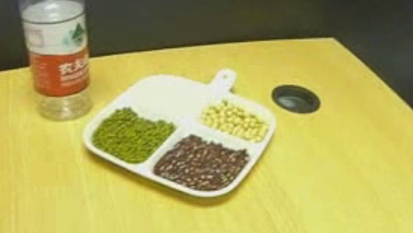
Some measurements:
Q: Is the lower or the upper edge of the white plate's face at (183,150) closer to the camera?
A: the lower edge
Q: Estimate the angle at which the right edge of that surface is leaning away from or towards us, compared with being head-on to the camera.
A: 0°
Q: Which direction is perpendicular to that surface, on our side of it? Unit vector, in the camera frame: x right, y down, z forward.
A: x=0.03, y=-0.77, z=-0.64
